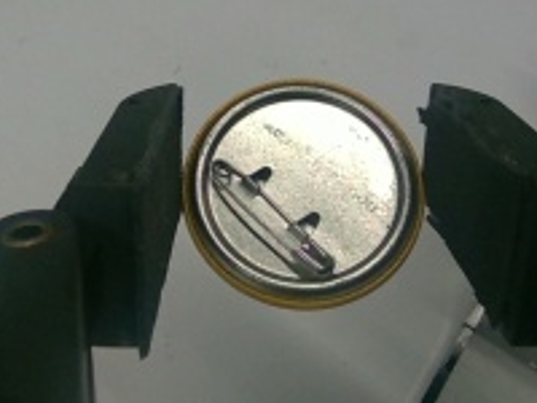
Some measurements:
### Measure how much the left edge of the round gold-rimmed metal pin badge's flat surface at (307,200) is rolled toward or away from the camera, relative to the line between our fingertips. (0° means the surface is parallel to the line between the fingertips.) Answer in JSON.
{"direction": "away", "degrees": 3}

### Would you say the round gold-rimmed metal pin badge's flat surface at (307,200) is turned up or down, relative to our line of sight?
up

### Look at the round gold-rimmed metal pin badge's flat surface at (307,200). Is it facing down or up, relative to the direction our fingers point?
up

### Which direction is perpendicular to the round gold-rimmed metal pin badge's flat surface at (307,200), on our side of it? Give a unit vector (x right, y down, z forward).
x=-0.01, y=-0.18, z=-0.98

